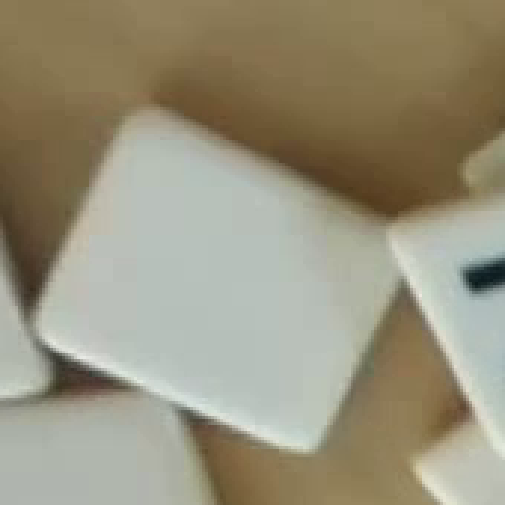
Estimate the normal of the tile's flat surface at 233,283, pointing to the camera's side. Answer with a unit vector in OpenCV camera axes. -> [-0.20, 0.18, -0.96]
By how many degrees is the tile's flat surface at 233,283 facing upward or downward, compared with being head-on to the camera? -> down by 12°
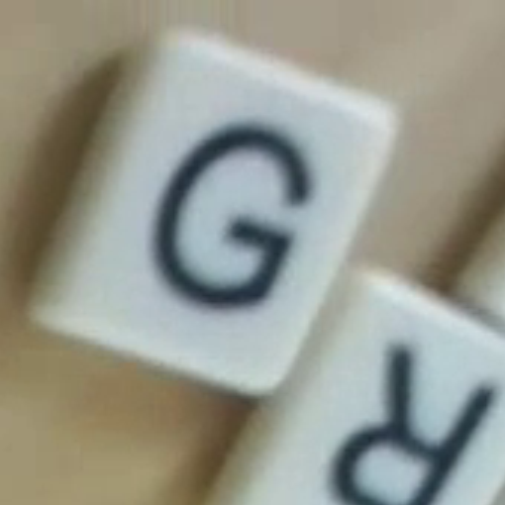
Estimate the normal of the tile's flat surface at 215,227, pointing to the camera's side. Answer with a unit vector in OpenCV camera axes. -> [0.48, 0.07, -0.88]
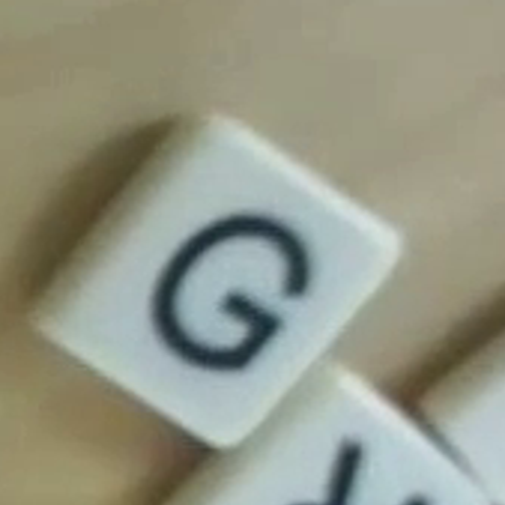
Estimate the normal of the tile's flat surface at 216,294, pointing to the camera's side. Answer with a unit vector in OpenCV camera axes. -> [0.40, 0.25, -0.88]
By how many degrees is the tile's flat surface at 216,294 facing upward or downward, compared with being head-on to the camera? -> down by 16°
